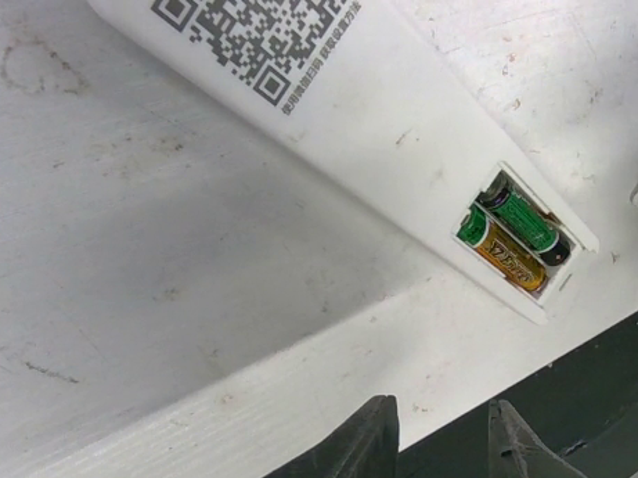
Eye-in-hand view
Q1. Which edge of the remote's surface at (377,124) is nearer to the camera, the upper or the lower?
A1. upper

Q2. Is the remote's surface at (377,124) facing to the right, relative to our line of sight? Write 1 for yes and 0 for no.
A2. 1

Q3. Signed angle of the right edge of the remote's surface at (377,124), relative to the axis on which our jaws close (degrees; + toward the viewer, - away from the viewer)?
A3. -38

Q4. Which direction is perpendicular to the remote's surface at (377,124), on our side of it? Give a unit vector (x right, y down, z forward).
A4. [0.43, 0.36, -0.83]

